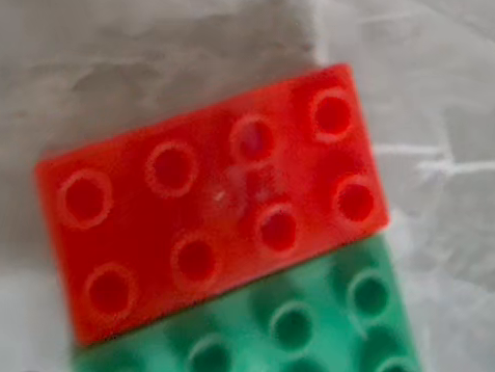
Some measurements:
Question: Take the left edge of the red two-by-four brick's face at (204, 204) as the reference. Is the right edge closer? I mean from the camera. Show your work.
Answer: Normal (right, down, forward): [0.27, 0.18, -0.94]
Result: no

